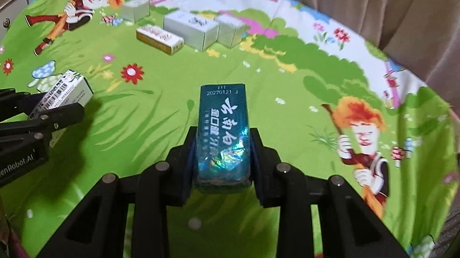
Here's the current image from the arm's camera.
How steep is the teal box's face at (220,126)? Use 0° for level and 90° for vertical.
11 degrees
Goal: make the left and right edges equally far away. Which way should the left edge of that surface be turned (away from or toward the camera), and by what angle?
Turn it toward the camera by 2 degrees
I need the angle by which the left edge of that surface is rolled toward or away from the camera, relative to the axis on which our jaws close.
Away from the camera by 1 degree
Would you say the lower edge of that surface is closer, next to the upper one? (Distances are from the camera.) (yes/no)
Yes
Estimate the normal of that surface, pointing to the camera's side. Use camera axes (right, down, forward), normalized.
x=0.01, y=-0.47, z=-0.88
